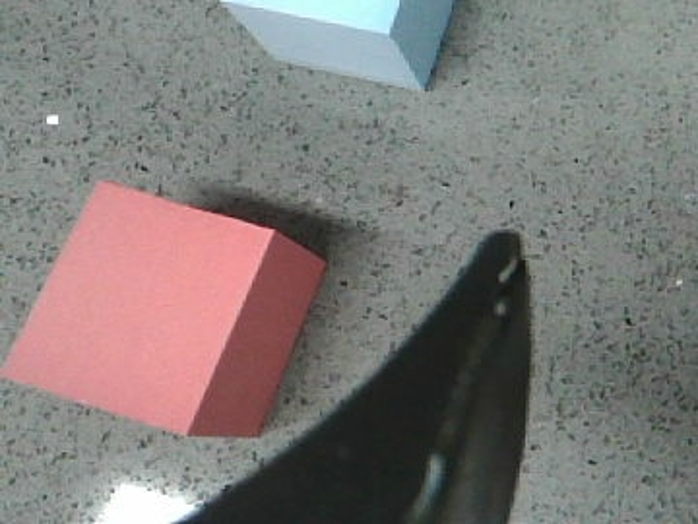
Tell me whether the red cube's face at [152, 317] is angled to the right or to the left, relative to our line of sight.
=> To the left.
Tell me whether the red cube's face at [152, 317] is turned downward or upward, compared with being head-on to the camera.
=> Upward.
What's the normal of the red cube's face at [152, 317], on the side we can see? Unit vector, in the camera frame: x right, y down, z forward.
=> [-0.26, -0.17, -0.95]
